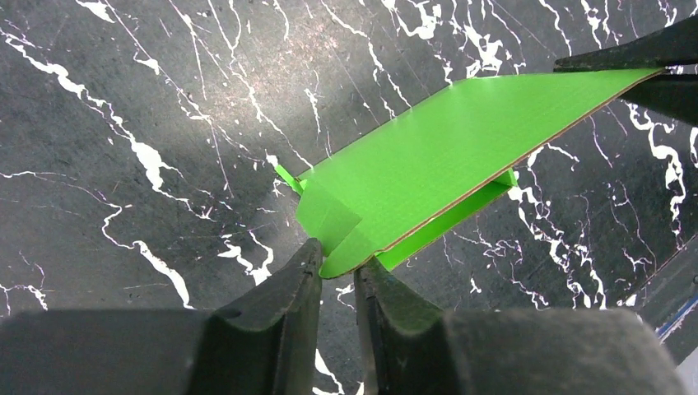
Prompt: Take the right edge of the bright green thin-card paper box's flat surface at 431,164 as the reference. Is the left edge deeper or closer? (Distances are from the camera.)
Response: deeper

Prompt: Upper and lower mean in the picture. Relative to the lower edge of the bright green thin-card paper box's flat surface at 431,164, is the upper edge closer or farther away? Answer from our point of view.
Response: farther away

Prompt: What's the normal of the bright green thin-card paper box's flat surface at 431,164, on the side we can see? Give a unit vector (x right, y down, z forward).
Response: (-0.45, -0.80, -0.40)

